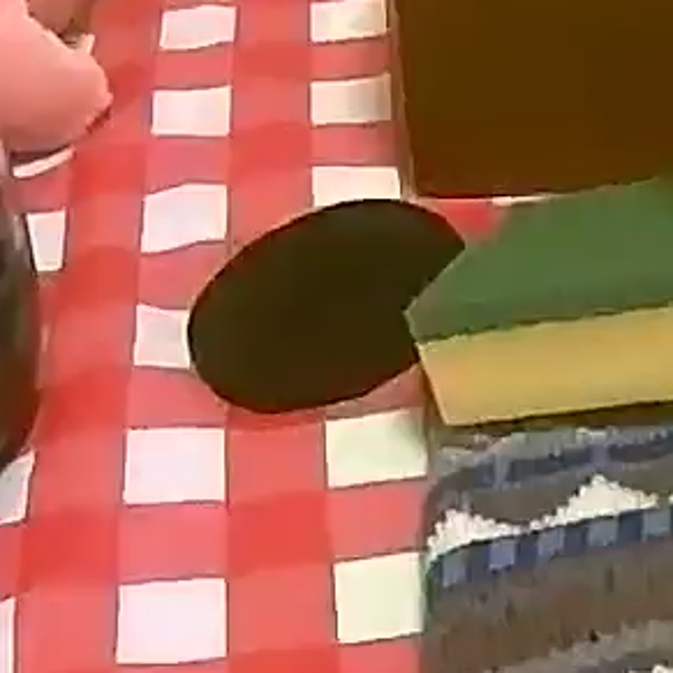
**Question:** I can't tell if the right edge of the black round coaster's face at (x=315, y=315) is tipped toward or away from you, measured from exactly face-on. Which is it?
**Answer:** toward

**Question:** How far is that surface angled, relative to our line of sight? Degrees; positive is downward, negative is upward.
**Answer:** -43

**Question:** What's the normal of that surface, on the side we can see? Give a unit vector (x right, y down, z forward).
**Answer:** [-0.10, -0.67, -0.74]

